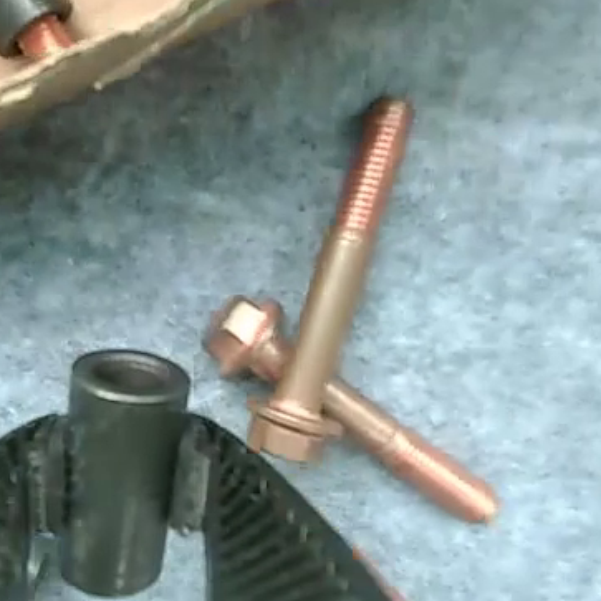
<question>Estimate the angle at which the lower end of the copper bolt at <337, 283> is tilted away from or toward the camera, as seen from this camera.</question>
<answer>2° toward</answer>
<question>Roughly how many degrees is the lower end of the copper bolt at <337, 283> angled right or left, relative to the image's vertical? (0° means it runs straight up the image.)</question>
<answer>17° left</answer>
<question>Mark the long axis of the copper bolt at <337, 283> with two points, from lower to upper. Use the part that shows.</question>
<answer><282, 459> and <395, 99></answer>
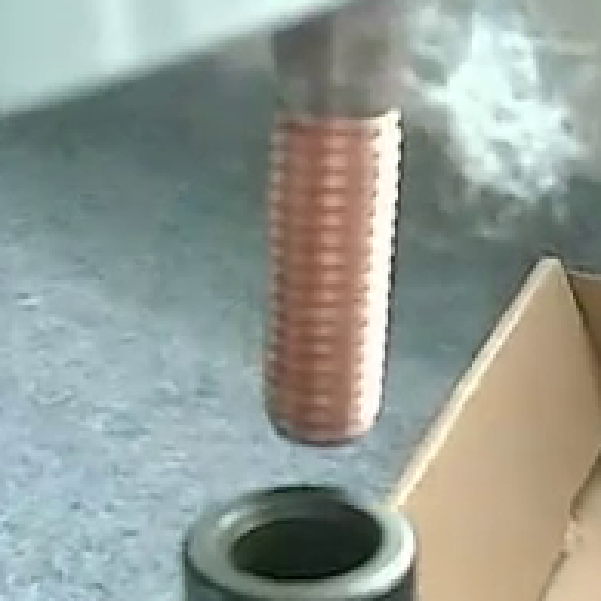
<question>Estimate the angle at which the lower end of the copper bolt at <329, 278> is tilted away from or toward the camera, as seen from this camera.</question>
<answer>22° away</answer>
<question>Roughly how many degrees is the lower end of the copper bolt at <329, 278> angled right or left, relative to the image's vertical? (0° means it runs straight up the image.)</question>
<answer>3° left</answer>
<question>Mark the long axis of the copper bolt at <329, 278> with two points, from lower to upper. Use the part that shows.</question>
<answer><319, 444> and <339, 107></answer>
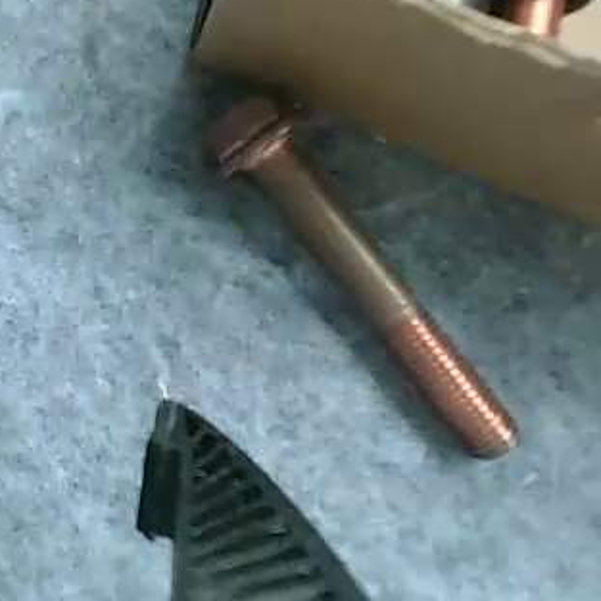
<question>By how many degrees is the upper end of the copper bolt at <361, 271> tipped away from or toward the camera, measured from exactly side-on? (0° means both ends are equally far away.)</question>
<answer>8° toward</answer>
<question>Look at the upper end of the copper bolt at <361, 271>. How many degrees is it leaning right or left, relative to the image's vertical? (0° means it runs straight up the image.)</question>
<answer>39° left</answer>
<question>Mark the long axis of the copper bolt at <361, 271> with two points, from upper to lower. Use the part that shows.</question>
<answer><231, 109> and <506, 452></answer>
